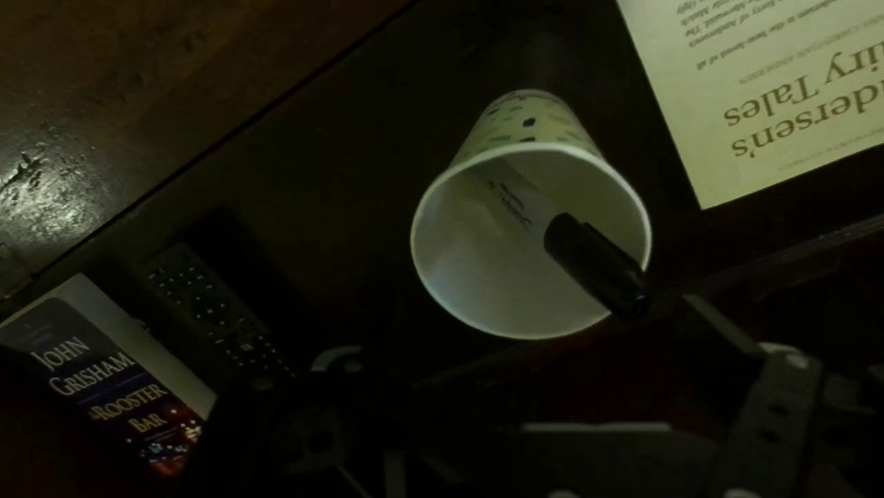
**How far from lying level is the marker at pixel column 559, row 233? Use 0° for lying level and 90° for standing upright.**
59°.

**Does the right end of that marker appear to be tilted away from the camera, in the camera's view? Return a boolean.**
False

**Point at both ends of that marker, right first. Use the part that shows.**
column 648, row 309 and column 476, row 162

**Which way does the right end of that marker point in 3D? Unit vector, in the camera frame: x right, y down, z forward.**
(0.39, 0.50, -0.77)

